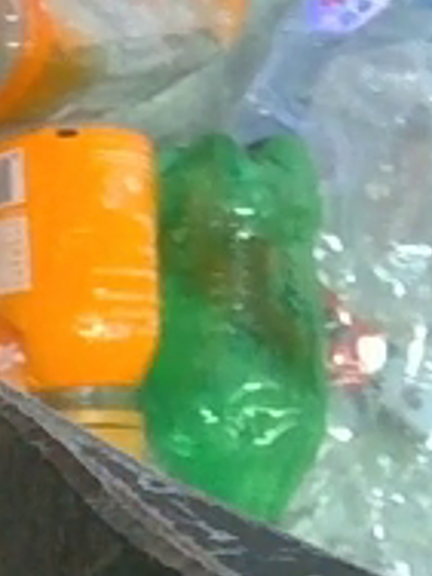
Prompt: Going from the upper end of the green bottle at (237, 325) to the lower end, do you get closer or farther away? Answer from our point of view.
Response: closer

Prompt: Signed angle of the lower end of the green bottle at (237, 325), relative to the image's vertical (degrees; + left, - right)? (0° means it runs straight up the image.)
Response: 2

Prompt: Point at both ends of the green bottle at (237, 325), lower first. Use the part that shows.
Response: (229, 515) and (245, 136)

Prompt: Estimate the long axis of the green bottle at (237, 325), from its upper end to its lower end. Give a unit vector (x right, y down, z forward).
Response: (-0.05, 0.98, -0.21)

